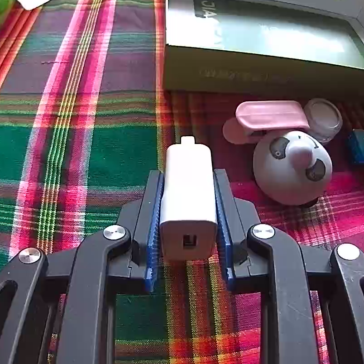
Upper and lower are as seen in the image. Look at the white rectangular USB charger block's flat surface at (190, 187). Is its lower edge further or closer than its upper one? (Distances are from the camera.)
closer
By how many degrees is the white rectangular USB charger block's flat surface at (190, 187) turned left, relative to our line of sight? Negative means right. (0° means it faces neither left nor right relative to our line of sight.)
-2
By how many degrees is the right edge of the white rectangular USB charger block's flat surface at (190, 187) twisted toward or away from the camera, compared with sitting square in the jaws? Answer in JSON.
{"direction": "none", "degrees": 0}
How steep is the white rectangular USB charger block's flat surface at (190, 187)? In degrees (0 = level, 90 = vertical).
20 degrees
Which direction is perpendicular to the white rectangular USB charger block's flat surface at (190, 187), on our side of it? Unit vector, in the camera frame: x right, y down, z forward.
(0.00, -0.70, -0.72)
